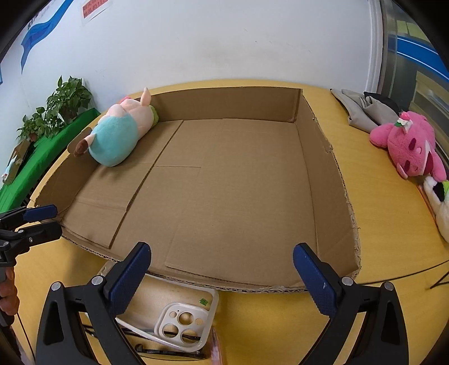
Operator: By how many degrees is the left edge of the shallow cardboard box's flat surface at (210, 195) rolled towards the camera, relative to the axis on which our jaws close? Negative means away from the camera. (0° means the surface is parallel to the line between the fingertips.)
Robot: -6
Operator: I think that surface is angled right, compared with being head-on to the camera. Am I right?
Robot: No
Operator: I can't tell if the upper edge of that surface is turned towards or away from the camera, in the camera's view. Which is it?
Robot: Away from the camera
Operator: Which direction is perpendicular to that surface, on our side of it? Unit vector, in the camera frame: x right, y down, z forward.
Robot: [-0.09, -0.66, -0.74]
